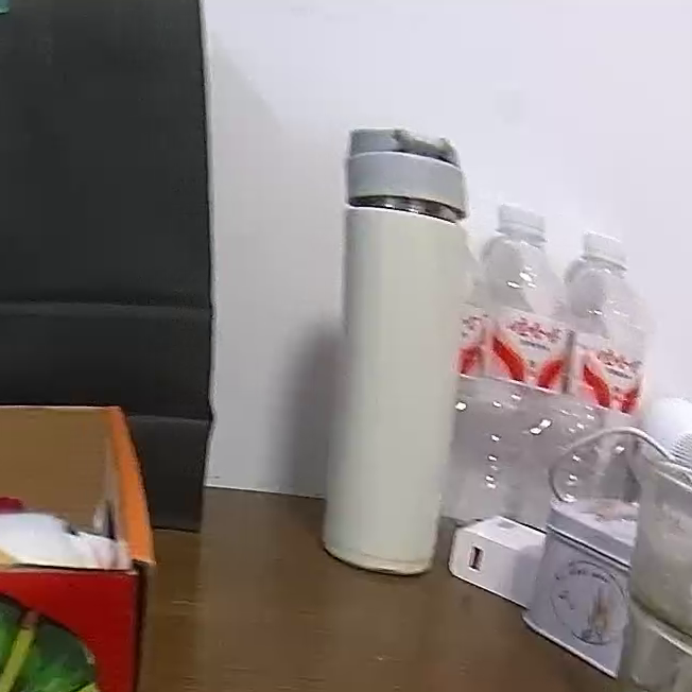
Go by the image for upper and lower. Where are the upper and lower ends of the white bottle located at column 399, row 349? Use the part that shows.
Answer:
column 407, row 131 and column 370, row 569
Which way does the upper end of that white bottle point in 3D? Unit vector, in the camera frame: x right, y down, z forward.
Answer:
x=0.12, y=-0.99, z=-0.04
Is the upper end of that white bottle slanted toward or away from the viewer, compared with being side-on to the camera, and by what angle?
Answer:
toward by 2 degrees
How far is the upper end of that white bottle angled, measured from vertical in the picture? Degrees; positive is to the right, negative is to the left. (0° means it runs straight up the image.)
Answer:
5
